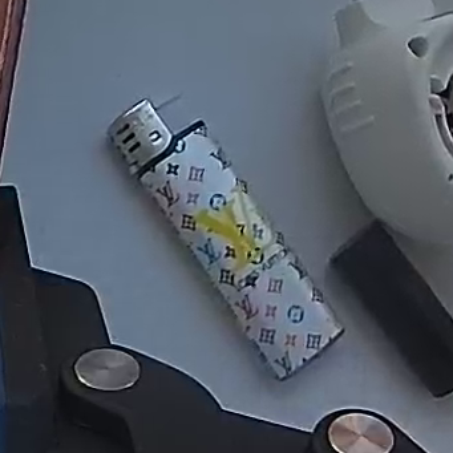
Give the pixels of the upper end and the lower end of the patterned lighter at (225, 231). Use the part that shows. (131, 106) and (315, 356)
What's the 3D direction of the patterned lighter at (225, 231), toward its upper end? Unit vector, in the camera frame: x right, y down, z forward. [-0.60, -0.80, -0.02]
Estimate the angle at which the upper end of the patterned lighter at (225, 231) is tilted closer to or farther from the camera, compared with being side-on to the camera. 1 deg closer to the camera
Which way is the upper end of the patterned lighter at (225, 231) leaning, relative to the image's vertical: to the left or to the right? to the left
